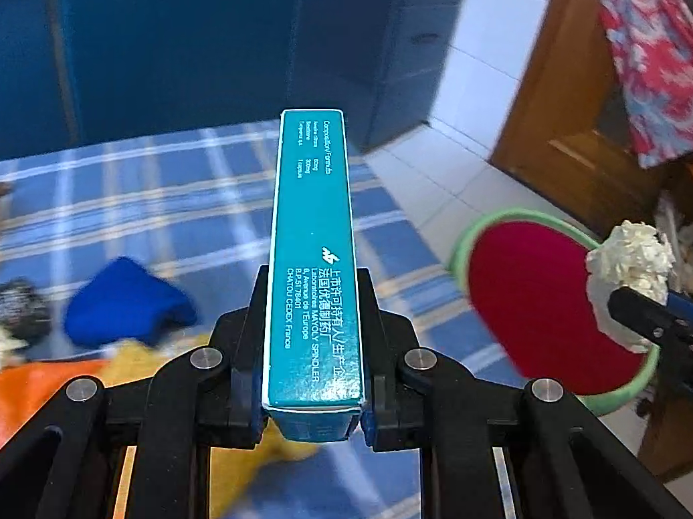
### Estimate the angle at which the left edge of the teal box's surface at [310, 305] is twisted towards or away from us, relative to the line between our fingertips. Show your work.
Normal (right, down, forward): (0.04, -0.51, -0.86)
Line between the fingertips: (1.00, 0.00, 0.08)
Result: Away by 2 degrees.

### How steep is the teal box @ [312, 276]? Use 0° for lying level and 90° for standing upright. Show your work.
Ends: upper [314, 109]; lower [310, 441]
Axis, lower to upper (right, down, forward): (-0.04, -0.85, 0.52)
Up: (0.18, -0.63, -0.76)
Result: 8 degrees.

